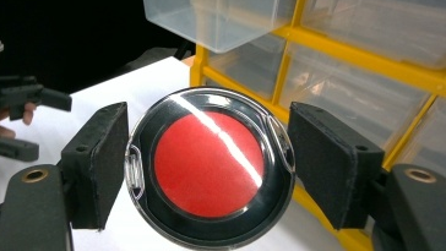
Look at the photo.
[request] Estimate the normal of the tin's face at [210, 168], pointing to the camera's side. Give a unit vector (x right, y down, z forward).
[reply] x=0.09, y=-0.25, z=-0.96
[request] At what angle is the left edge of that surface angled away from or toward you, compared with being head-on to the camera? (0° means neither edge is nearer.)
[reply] 2 degrees toward
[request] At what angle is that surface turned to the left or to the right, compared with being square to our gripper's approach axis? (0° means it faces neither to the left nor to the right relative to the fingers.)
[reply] 4 degrees left
